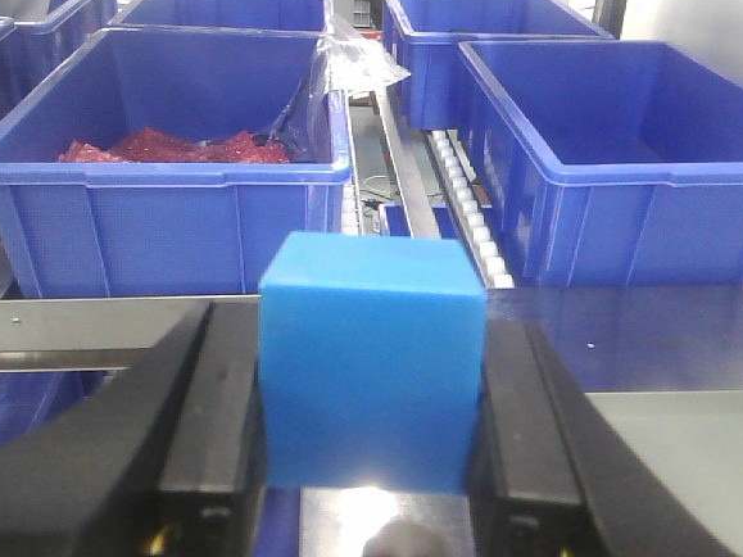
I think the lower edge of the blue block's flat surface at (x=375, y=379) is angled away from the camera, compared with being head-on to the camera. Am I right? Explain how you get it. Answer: Normal (right, down, forward): x=-0.02, y=0.54, z=-0.84
Result: yep
